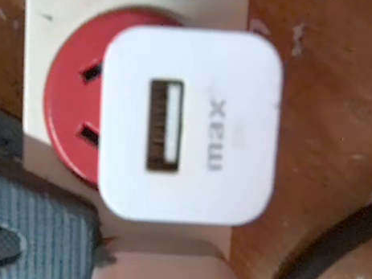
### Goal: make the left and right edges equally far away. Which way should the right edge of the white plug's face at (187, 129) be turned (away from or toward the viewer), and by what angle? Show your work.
Normal (right, down, forward): x=-0.02, y=0.12, z=-0.99
Result: turn it away from the viewer by 1°

